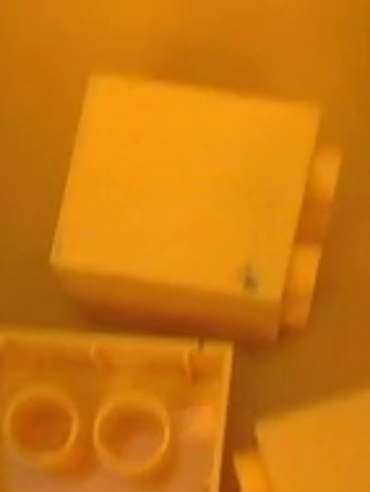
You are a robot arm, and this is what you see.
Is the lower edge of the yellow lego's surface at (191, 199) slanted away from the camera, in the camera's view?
No.
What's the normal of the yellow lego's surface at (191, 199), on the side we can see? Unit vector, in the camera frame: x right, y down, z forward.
[-0.04, -0.34, -0.94]
